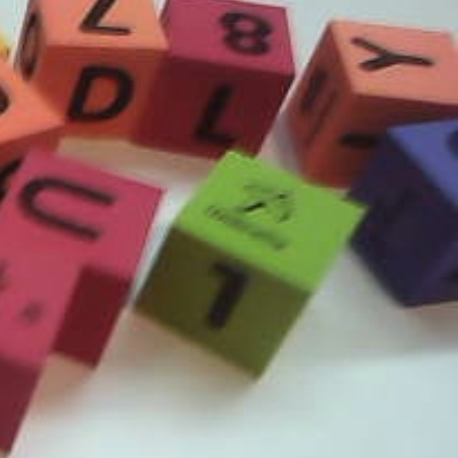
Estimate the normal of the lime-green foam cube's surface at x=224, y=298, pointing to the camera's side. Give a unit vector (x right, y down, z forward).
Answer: x=-0.33, y=0.55, z=-0.77
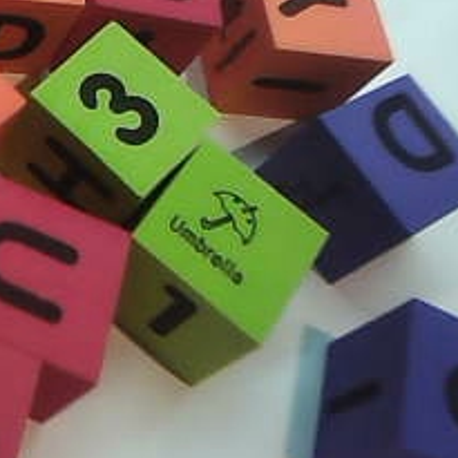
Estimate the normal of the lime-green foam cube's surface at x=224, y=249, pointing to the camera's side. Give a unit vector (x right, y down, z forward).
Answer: x=0.46, y=-0.40, z=-0.79
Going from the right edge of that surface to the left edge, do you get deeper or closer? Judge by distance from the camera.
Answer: Closer.
